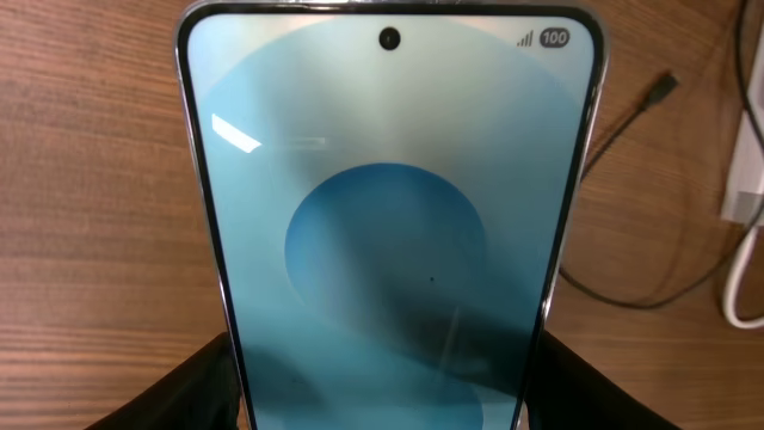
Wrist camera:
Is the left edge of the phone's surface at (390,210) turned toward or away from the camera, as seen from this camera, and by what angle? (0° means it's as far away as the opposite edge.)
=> 3 deg toward
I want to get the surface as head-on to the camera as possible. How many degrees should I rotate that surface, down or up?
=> turn it 21 deg up
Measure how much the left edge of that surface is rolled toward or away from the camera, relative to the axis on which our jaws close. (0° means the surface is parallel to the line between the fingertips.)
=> 2 deg toward
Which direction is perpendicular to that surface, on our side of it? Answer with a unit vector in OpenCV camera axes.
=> x=0.02, y=0.36, z=-0.93
